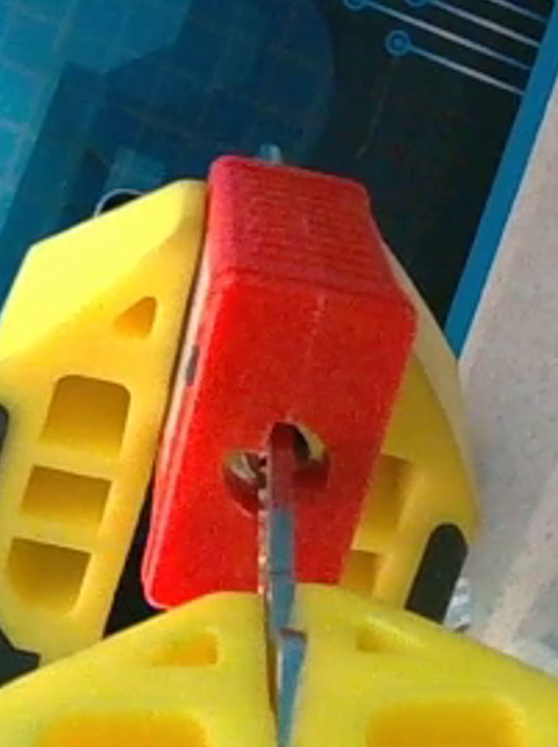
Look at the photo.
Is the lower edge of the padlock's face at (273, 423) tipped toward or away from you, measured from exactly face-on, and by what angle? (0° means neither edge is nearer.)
away from me by 25 degrees
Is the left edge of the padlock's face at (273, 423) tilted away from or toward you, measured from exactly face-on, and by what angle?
toward me by 2 degrees
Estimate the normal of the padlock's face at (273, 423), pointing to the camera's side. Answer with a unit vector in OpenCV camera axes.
[0.04, 0.38, -0.93]
